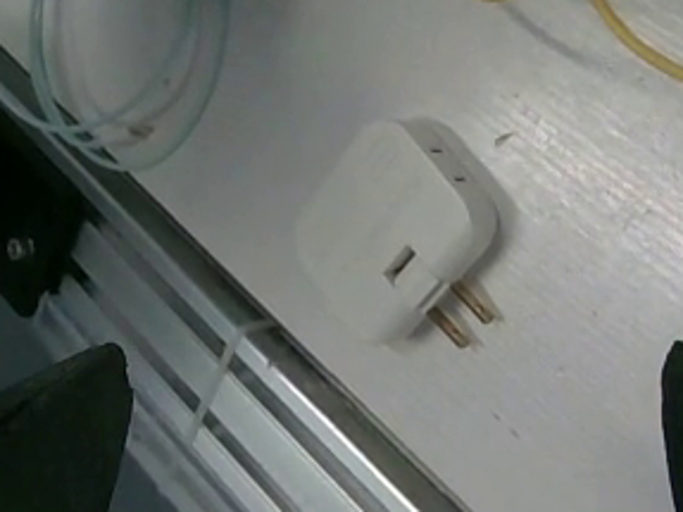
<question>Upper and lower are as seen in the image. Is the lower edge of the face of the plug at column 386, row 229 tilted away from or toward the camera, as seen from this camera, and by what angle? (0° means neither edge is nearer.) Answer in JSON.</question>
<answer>{"direction": "away", "degrees": 5}</answer>
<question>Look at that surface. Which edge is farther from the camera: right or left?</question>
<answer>the left edge</answer>
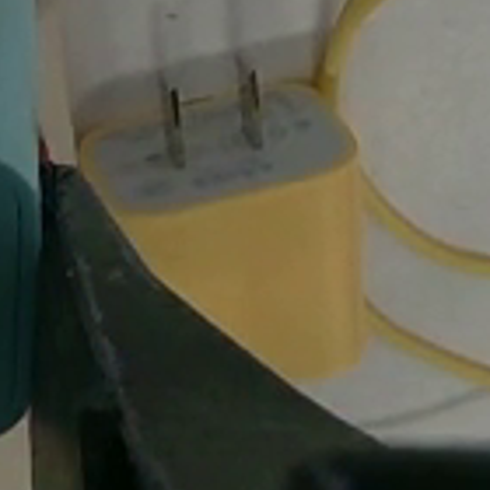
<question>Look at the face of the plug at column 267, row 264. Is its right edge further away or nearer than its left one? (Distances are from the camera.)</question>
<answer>further away</answer>
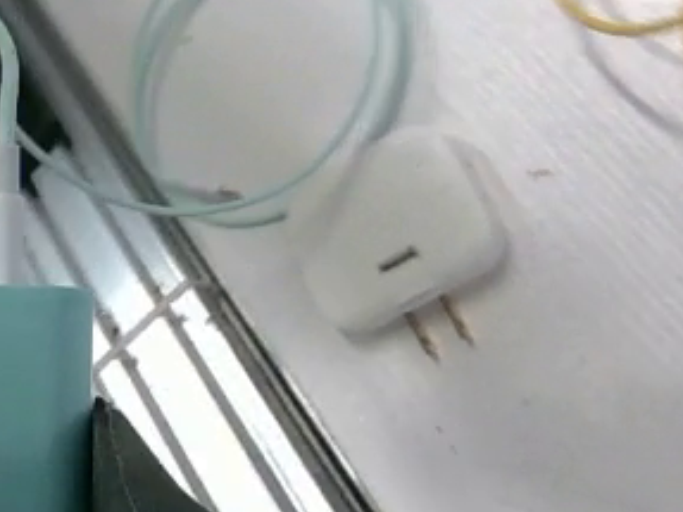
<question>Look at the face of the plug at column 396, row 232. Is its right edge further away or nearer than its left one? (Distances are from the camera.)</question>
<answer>nearer</answer>
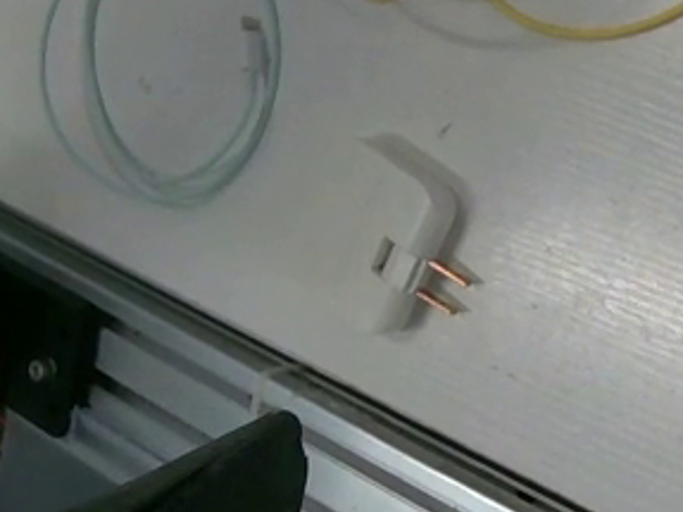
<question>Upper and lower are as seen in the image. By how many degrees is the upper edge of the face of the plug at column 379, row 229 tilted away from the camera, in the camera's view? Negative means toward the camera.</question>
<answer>-3</answer>
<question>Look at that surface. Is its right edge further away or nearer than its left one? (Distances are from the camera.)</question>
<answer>nearer</answer>
